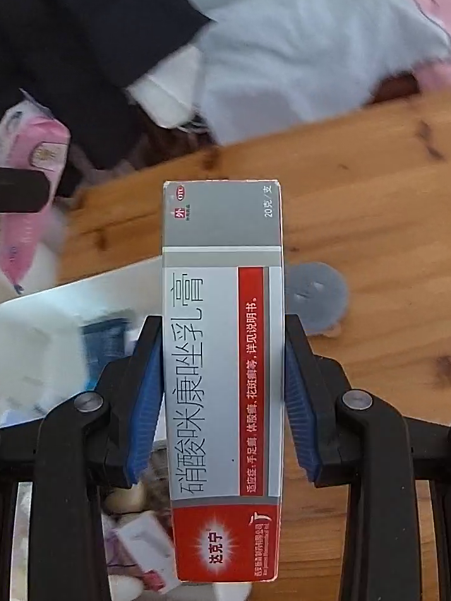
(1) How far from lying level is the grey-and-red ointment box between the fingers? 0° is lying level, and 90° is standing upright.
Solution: 22°
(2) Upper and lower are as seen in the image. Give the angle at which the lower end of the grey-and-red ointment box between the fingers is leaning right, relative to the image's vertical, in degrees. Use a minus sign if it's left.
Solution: 1
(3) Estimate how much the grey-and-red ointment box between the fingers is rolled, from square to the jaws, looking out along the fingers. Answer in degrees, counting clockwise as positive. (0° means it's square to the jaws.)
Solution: -1
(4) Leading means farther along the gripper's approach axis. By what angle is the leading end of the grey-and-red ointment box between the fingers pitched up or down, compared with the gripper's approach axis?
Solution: Up by 62°
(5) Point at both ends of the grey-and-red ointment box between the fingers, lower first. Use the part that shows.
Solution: (228,582) and (222,180)
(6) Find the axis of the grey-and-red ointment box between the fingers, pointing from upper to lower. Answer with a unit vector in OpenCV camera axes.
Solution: x=0.01, y=1.00, z=-0.02
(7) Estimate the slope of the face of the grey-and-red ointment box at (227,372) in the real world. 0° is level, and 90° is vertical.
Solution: 31°
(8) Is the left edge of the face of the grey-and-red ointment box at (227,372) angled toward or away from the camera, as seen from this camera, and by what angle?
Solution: Toward by 1°
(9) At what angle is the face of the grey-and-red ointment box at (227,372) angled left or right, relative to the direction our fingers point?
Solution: Right by 1°
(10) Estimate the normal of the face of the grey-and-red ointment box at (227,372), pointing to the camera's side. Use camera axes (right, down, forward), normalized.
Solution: x=0.02, y=-0.02, z=-1.00
